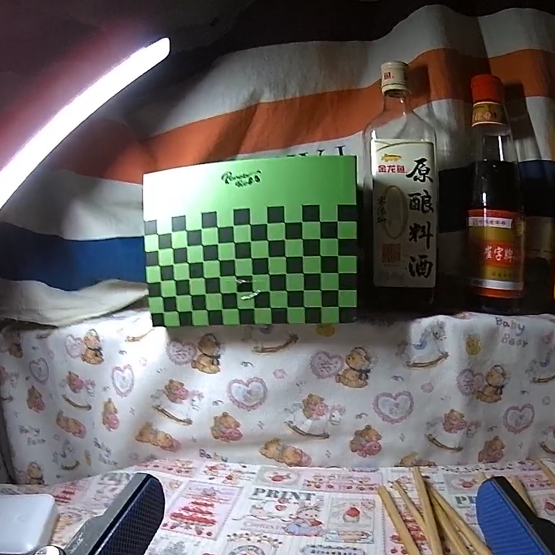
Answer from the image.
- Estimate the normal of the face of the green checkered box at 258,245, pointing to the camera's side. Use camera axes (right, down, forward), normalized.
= [-0.15, 0.10, -0.98]
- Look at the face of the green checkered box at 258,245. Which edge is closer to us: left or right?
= Right
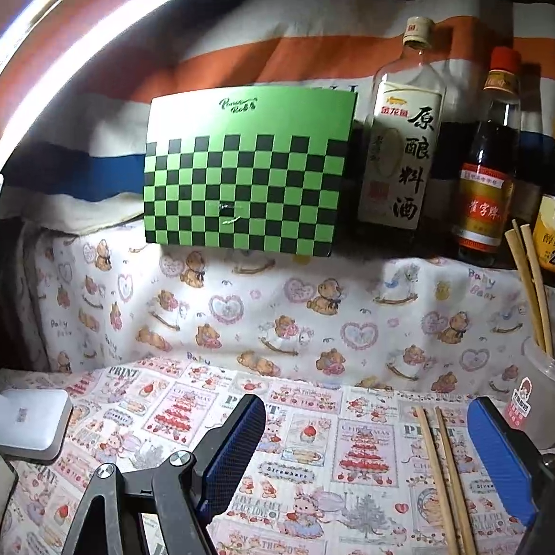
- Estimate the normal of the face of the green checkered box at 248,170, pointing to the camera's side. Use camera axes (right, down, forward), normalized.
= [-0.21, 0.38, -0.90]
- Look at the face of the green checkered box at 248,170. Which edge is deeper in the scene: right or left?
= Left
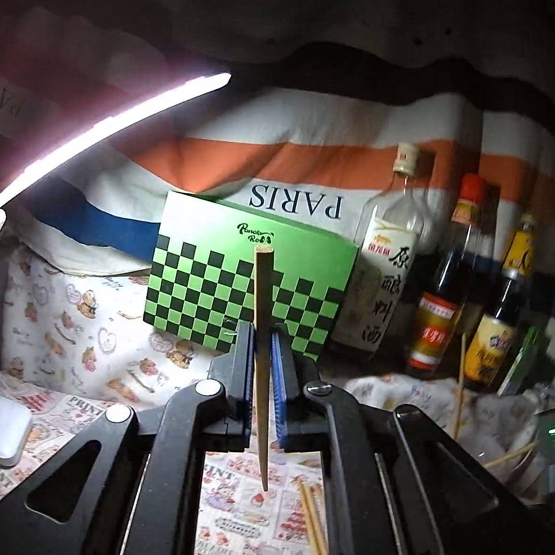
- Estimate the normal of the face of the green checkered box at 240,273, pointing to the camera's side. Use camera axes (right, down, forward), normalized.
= [-0.06, 0.24, -0.97]
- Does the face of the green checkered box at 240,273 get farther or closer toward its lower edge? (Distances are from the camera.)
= Farther
